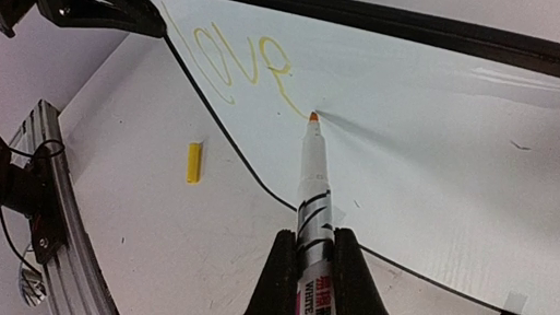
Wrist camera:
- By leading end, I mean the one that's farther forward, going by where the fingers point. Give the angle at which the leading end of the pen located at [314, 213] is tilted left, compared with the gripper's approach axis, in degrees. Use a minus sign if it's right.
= 1
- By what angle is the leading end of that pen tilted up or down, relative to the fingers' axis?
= down by 4 deg
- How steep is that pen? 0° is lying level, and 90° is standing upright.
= 27 deg
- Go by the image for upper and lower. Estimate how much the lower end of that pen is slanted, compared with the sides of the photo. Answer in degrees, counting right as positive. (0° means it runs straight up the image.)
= 1
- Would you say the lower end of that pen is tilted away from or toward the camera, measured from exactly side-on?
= toward
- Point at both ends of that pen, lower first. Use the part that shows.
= [315, 314] and [313, 113]
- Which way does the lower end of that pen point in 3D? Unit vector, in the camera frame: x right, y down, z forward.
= x=-0.07, y=0.62, z=-0.78
